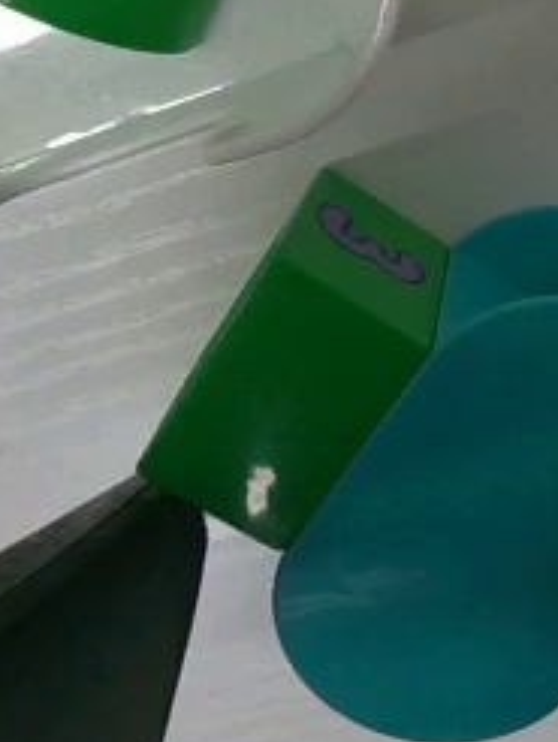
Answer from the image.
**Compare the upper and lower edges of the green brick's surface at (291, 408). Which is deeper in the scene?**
The lower edge

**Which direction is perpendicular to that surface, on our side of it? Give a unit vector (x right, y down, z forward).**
x=-0.23, y=0.36, z=-0.90

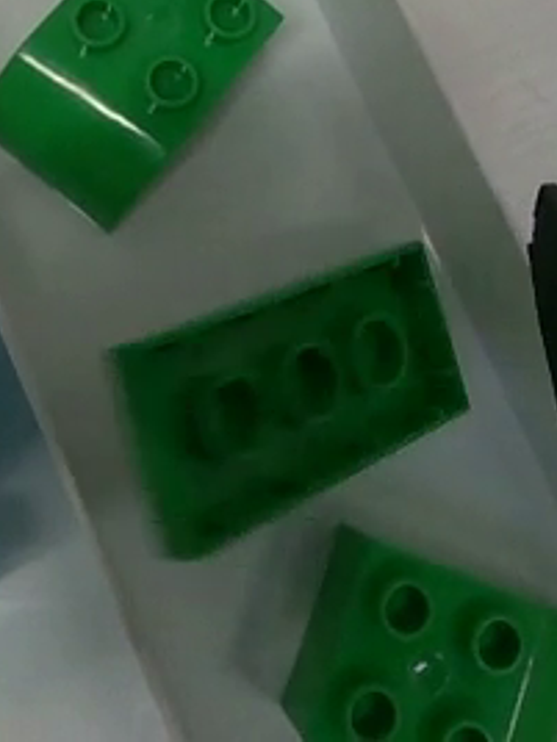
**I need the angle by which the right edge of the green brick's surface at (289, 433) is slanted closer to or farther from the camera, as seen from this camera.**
18° farther from the camera

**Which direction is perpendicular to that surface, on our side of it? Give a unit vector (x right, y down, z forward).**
x=0.29, y=-0.07, z=-0.95

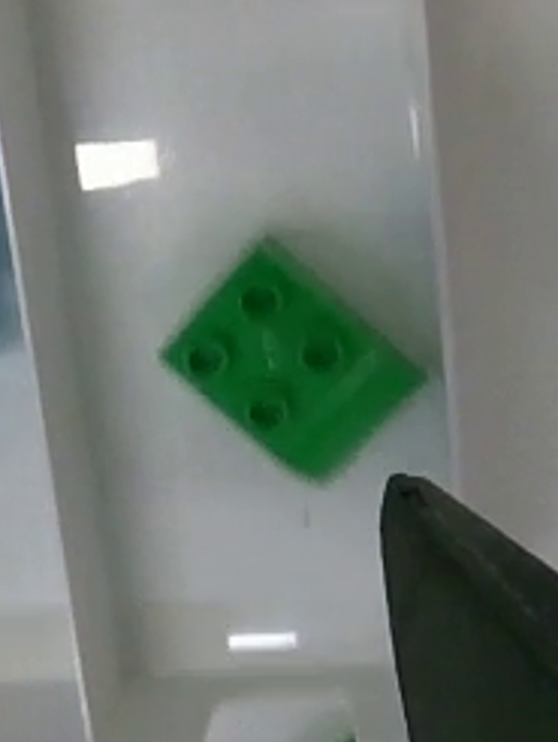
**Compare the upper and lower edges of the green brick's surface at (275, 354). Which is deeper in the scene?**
The lower edge

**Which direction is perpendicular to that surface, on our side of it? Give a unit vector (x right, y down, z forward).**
x=-0.02, y=0.17, z=-0.99

